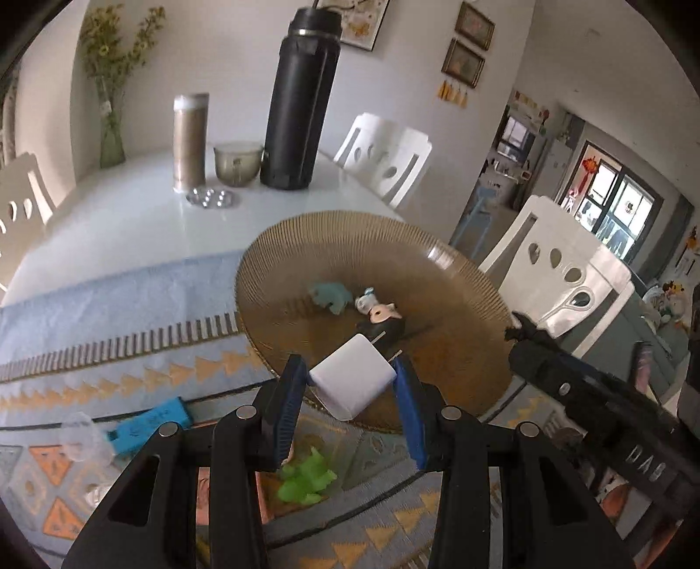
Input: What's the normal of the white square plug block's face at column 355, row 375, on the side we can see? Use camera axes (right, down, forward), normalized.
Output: (0.11, -0.56, -0.82)
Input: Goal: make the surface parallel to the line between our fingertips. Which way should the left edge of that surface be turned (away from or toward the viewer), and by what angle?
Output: Turn it away from the viewer by 5 deg.
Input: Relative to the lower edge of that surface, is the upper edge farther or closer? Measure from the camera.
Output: Farther.
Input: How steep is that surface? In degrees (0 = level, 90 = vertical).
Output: 16 deg.
